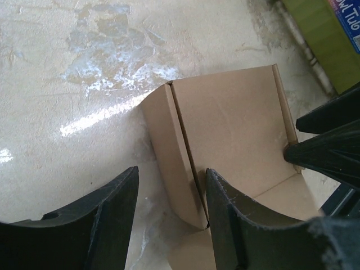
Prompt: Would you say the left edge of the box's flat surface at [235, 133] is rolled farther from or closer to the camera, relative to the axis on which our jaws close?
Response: closer

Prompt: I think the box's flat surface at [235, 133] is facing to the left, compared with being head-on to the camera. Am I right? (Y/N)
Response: N

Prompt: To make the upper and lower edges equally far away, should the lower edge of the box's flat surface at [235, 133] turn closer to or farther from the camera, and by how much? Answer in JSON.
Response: {"turn": "farther", "degrees": 7}

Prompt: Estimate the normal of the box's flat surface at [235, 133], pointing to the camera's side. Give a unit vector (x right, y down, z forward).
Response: x=0.45, y=-0.09, z=-0.89

